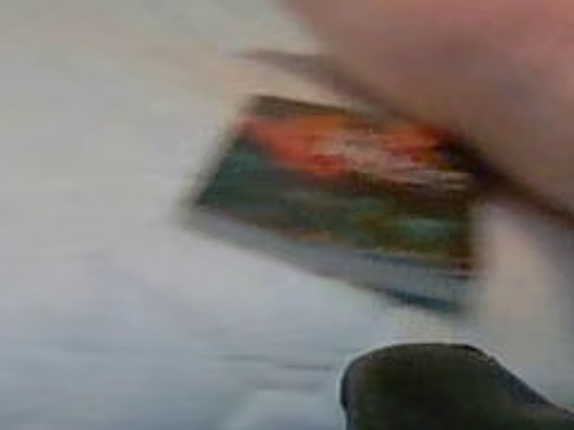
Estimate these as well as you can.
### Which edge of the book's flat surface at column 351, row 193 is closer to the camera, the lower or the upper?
The lower edge

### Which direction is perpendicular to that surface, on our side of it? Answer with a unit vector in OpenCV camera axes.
[0.20, -0.88, -0.43]

